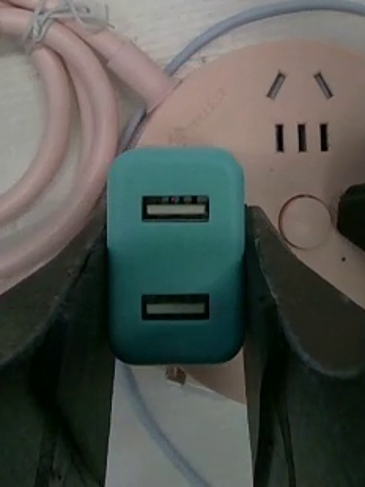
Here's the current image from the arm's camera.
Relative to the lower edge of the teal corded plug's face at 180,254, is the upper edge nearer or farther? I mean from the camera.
nearer
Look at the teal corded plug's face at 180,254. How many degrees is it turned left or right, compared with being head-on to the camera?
left by 1 degree
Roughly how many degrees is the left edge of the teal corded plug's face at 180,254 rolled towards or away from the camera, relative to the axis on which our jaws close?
towards the camera by 2 degrees
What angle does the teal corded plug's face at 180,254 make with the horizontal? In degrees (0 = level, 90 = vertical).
9 degrees
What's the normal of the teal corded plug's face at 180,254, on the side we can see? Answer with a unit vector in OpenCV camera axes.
(-0.01, 0.16, -0.99)
